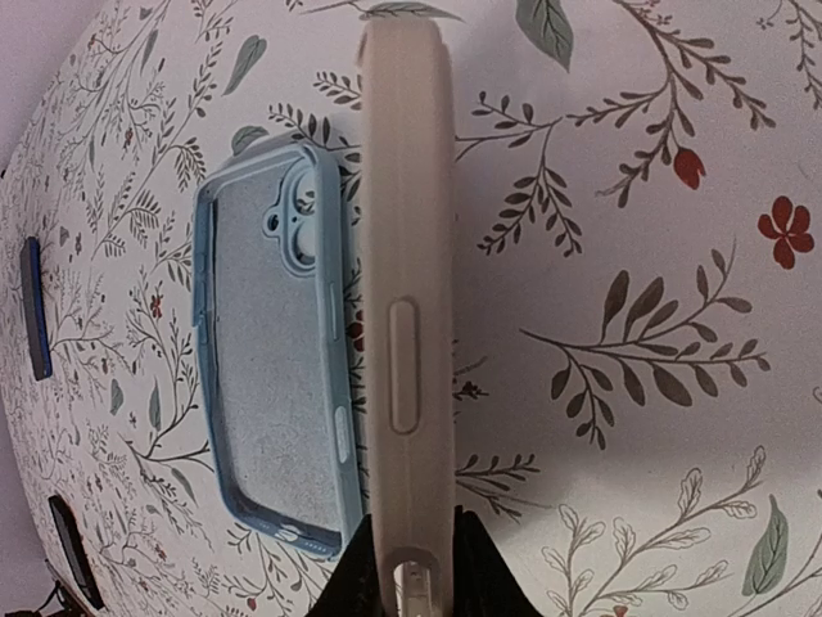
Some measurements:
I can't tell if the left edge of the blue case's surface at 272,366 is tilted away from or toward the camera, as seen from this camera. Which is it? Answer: away from the camera
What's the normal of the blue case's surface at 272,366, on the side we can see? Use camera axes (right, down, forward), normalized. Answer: (-0.49, 0.07, -0.87)
